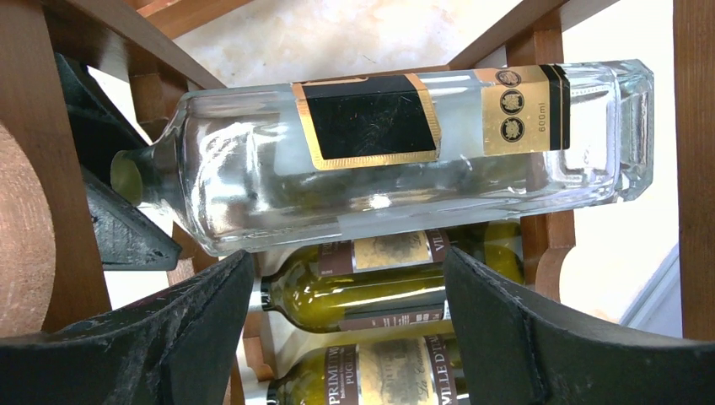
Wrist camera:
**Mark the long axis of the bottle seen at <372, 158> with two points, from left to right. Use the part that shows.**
<113, 190> and <653, 125>

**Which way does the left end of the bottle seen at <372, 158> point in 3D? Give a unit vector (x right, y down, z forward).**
x=-0.99, y=0.13, z=-0.06

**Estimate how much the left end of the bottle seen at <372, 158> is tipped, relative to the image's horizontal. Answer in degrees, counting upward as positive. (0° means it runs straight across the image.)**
-7

